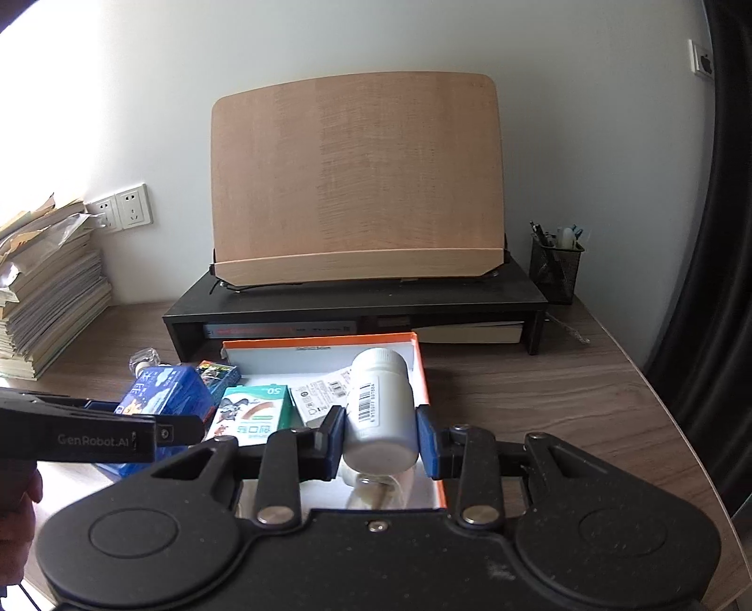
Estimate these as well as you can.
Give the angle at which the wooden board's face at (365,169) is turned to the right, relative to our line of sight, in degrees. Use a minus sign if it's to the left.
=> -5
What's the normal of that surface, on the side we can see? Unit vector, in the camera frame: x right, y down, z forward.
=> (-0.06, 0.22, -0.97)
